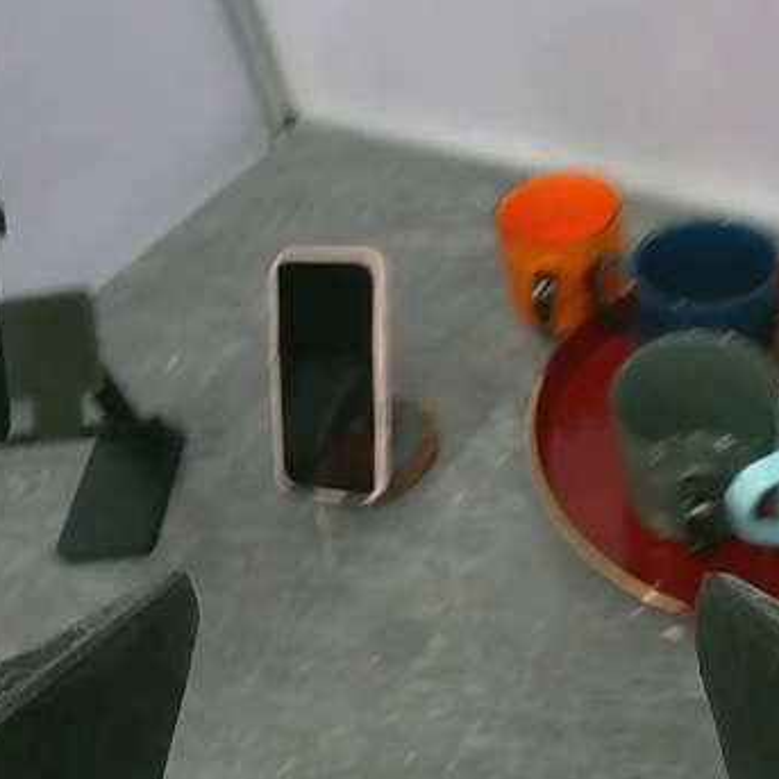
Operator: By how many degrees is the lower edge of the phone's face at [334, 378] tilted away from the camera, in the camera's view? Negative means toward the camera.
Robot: 10
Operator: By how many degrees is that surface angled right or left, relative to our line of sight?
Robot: left by 30 degrees
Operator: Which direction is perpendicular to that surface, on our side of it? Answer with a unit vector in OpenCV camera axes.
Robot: (-0.44, 0.16, -0.88)
